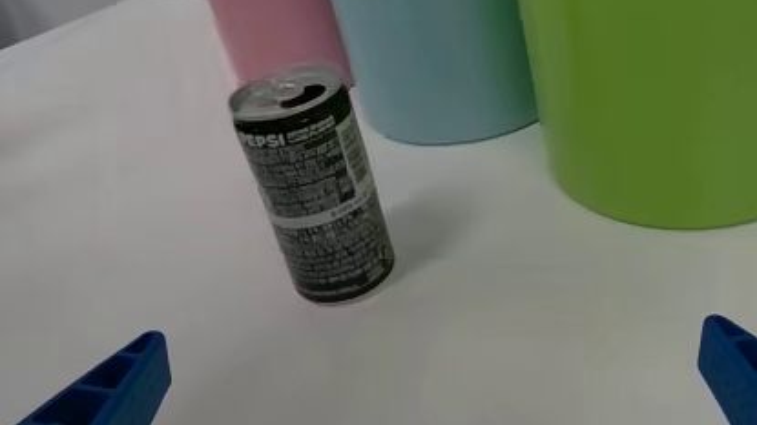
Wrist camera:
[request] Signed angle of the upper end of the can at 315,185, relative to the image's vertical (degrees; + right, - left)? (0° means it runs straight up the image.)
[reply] -15
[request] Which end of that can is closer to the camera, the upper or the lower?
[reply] upper
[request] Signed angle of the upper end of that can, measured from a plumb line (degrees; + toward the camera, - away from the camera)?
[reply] -1
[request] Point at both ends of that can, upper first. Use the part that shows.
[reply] 284,70 and 346,300
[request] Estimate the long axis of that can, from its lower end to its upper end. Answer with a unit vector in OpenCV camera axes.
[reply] [-0.19, -0.84, -0.51]
